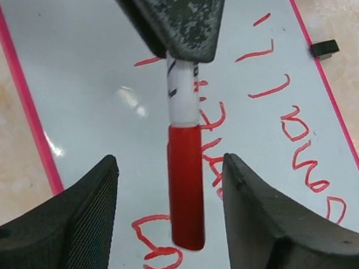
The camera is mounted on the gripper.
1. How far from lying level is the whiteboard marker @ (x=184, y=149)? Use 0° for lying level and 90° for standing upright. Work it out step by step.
Ends: upper (x=181, y=53); lower (x=187, y=250)
Axis, lower to upper (right, down, forward): [-0.03, -0.98, -0.19]
Up: [-0.17, 0.07, -0.98]
Result: 7°.
